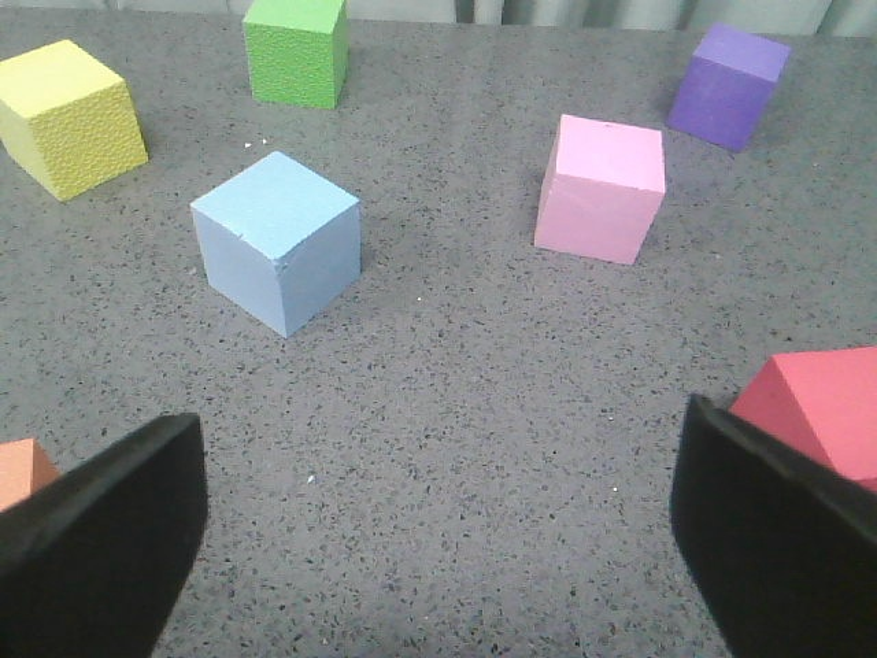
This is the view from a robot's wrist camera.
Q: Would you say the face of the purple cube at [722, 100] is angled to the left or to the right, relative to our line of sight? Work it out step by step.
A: Normal (right, down, forward): x=-0.50, y=0.66, z=-0.56
Result: to the left
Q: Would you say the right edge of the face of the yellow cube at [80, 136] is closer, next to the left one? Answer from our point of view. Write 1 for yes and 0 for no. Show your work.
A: Normal (right, down, forward): x=0.75, y=0.56, z=-0.36
Result: 0
